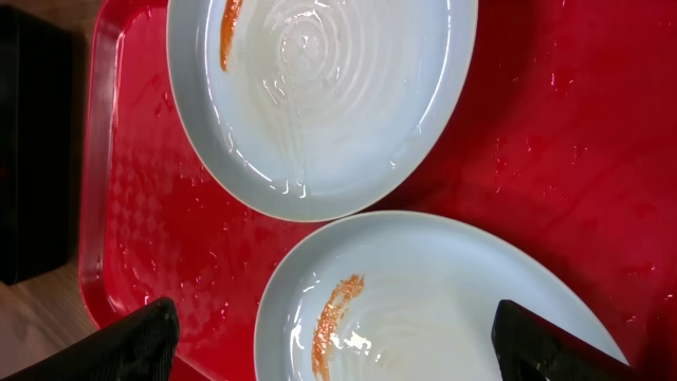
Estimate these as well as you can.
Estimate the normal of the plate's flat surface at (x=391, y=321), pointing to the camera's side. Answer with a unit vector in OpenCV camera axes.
x=-0.45, y=0.10, z=-0.89

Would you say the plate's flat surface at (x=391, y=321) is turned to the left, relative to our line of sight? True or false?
true

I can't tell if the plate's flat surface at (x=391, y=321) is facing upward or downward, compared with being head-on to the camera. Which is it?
down

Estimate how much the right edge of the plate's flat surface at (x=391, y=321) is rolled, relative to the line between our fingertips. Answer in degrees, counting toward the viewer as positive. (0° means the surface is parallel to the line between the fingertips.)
27

